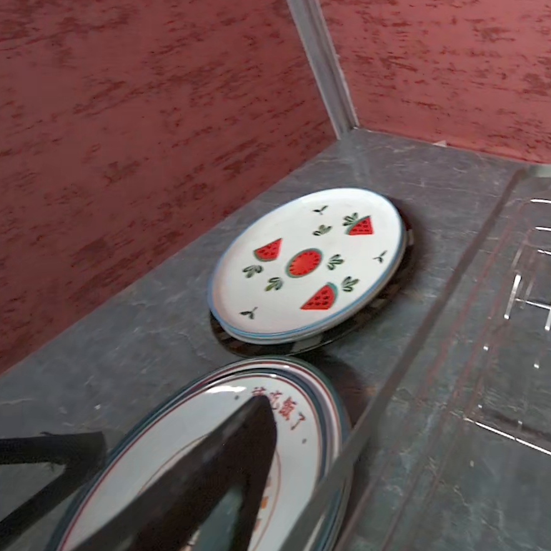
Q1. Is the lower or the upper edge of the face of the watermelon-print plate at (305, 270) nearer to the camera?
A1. The lower edge.

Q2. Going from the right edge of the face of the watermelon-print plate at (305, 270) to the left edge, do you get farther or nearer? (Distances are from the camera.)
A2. Farther.

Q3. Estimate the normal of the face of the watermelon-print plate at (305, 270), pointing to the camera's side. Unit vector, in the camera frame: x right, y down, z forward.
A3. [-0.39, -0.69, -0.61]

